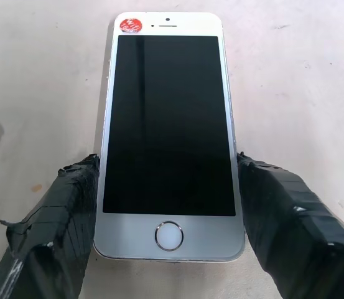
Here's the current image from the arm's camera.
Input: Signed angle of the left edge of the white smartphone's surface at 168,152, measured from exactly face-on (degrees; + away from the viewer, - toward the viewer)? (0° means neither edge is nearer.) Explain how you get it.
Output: Normal (right, down, forward): [0.08, -0.37, -0.93]
Result: -4
